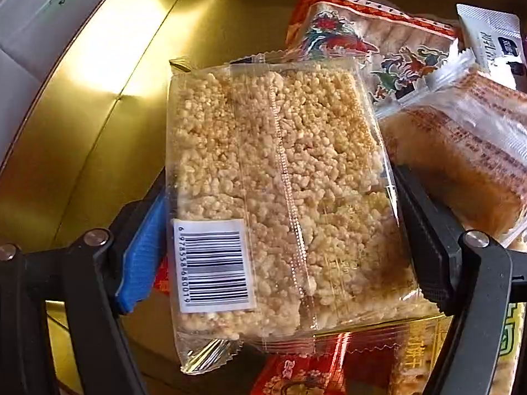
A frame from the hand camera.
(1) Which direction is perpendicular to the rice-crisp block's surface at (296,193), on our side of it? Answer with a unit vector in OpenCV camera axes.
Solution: [-0.02, -0.35, -0.94]
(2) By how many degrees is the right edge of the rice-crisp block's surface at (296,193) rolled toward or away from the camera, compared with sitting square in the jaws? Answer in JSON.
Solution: {"direction": "away", "degrees": 1}
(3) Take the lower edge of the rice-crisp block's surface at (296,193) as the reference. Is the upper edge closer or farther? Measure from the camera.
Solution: farther
